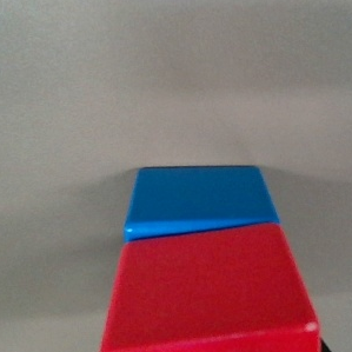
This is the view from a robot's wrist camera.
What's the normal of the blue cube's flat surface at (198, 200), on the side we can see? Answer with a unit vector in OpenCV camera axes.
x=-0.06, y=-0.88, z=-0.48

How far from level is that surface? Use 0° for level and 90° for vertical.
84°

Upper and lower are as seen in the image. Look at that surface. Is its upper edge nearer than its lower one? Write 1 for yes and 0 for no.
0

